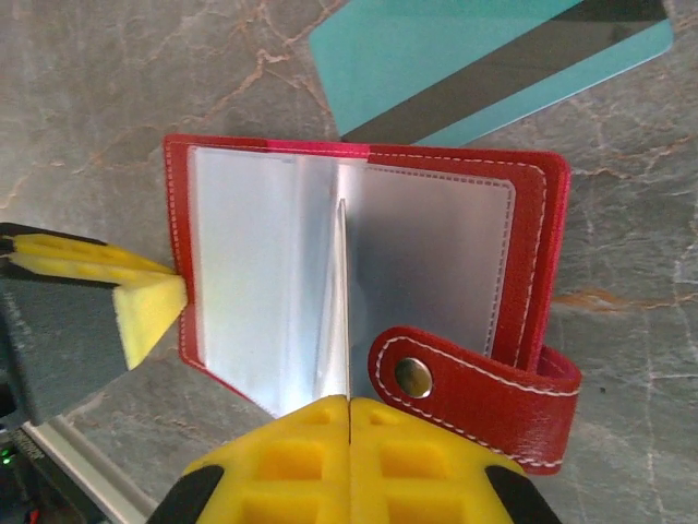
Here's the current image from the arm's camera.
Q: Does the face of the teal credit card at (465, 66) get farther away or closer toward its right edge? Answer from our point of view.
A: closer
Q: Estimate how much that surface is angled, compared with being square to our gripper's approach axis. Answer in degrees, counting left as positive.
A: 33
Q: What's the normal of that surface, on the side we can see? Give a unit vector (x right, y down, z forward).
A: (-0.54, 0.17, -0.82)
